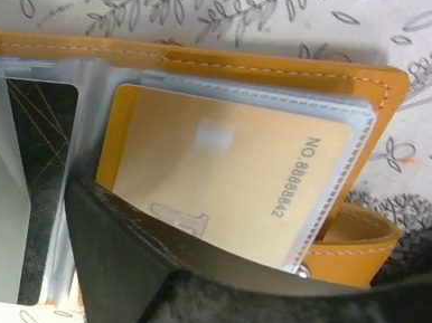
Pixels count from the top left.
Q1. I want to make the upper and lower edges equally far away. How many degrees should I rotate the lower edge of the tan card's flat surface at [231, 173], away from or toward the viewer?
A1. turn it 30° toward the viewer

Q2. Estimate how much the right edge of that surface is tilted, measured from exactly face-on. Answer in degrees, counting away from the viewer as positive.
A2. 14

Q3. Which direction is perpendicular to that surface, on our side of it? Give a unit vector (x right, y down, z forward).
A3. x=0.19, y=0.47, z=-0.86

